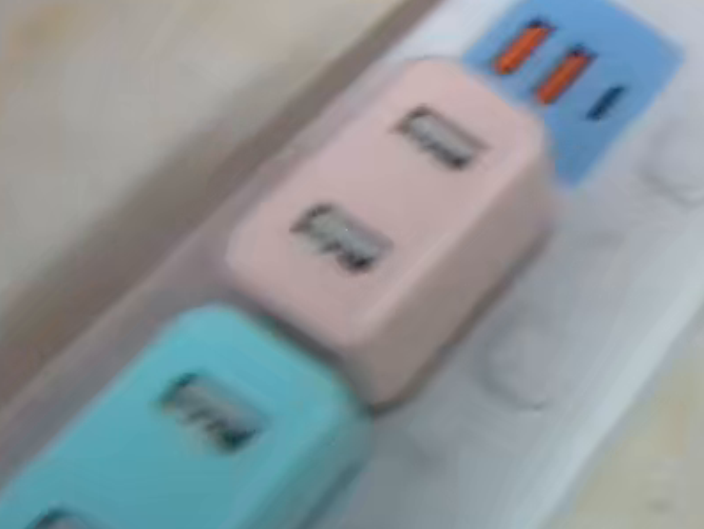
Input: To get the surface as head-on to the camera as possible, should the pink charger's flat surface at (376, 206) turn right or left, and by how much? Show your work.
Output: Normal (right, down, forward): (-0.14, -0.29, -0.95)
Result: Turn it 8 degrees right
